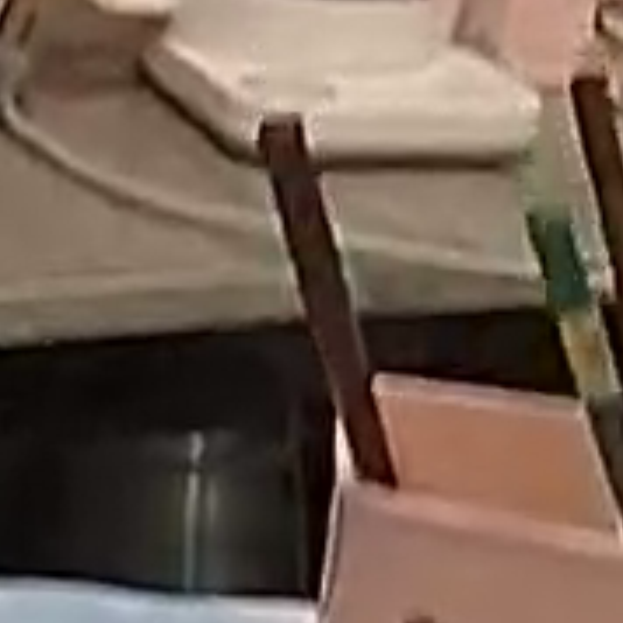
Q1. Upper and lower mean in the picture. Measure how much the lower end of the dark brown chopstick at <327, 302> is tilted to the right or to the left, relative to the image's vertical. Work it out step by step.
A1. Ends: lower <379, 490>; upper <274, 115>
Result: Right by 16°.

